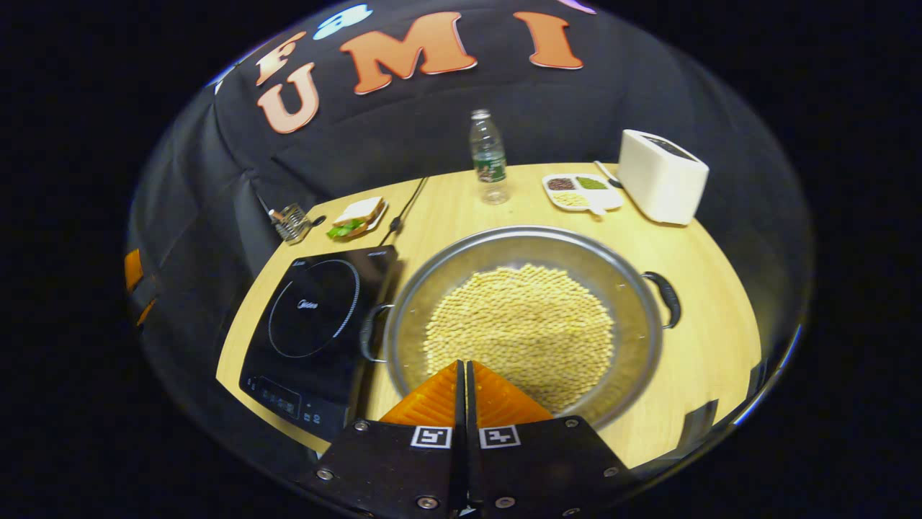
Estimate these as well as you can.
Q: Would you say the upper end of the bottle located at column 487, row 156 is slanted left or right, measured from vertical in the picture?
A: Left
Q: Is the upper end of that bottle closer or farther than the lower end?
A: Closer
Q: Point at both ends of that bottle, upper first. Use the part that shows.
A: column 478, row 109 and column 495, row 204
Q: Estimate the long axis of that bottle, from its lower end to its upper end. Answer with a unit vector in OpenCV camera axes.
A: x=-0.18, y=-0.77, z=-0.61
